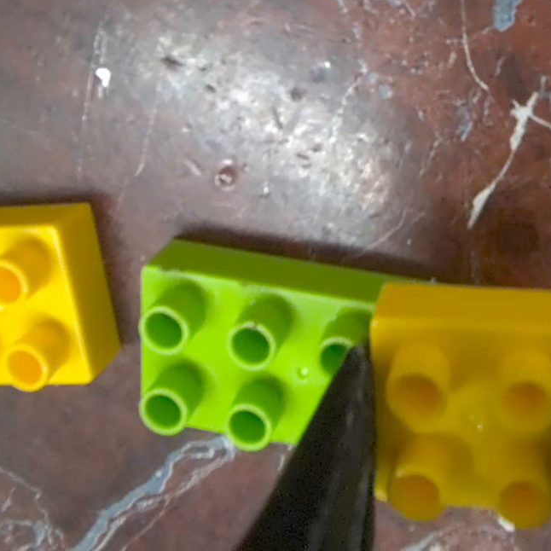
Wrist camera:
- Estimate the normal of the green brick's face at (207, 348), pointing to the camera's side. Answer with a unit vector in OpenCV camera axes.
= [-0.37, 0.46, -0.81]
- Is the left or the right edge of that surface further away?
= The left edge.
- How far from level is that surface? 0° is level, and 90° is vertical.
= 4 degrees.
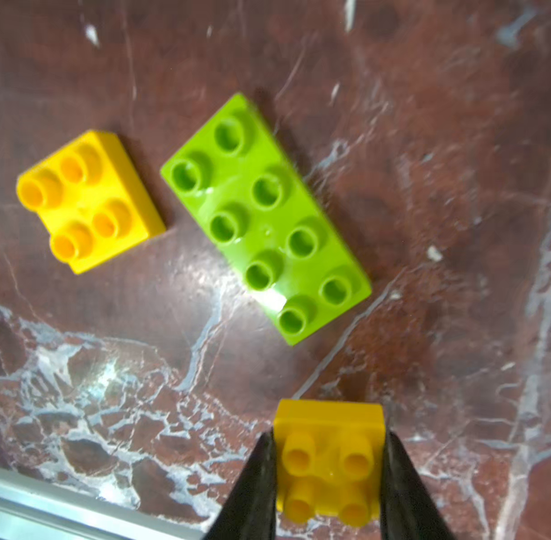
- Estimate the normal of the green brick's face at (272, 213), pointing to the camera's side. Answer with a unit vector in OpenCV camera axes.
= [-0.24, 0.27, -0.93]
